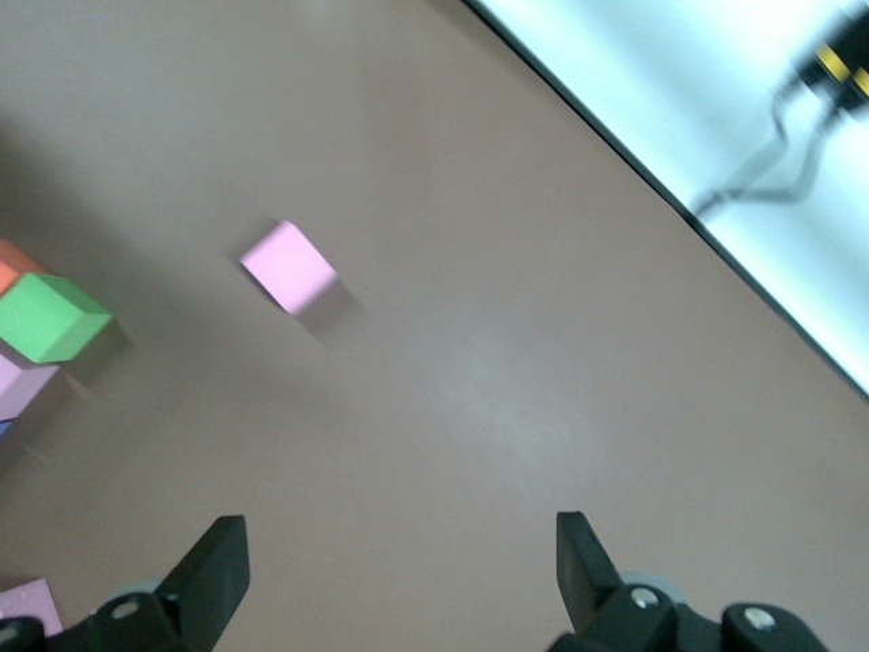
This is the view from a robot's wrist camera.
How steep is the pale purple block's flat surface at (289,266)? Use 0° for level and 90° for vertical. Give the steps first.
Normal (right, down, forward): (0.15, -0.04, -0.99)
Up: (0.15, -0.03, -0.99)
Result: 0 degrees
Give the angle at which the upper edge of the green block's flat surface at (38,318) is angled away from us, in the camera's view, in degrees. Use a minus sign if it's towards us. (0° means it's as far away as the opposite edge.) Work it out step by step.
Normal (right, down, forward): (0.18, -0.04, -0.98)
Result: 3
